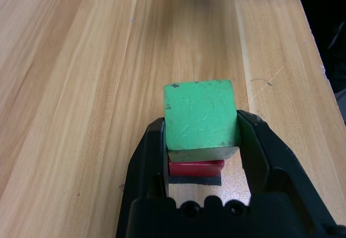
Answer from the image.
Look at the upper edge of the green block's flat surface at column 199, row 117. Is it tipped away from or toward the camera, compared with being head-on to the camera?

Away

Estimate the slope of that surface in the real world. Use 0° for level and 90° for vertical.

7 deg

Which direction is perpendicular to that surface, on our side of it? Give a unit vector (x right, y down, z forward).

x=-0.06, y=-0.34, z=-0.94

